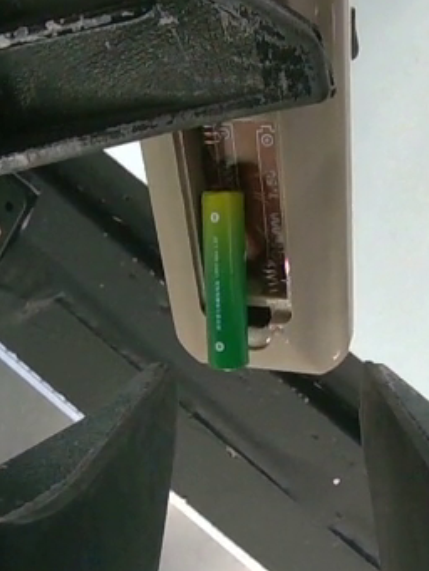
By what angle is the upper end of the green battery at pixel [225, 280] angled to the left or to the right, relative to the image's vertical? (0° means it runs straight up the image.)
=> 3 degrees to the left.
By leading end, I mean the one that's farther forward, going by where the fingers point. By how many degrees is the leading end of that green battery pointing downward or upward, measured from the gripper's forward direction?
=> 58 degrees upward.
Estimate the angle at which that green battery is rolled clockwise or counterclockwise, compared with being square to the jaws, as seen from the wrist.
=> 2 degrees counterclockwise.
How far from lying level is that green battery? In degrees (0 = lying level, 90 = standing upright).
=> 3 degrees.
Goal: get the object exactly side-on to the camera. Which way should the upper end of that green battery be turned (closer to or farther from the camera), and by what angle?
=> Turn it 17 degrees farther from the camera.
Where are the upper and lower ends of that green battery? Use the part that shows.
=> [220, 191] and [231, 369]
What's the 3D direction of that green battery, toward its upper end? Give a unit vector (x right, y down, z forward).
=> (-0.06, -0.95, -0.30)
